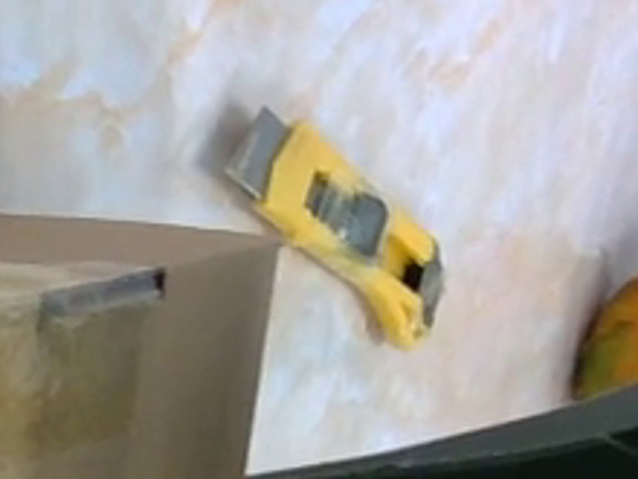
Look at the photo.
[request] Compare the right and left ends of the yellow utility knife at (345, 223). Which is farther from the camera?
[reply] The right end
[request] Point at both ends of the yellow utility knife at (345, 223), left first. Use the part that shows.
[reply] (243, 131) and (448, 316)
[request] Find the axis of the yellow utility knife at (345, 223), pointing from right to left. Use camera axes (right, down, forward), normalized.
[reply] [-0.36, -0.31, -0.88]
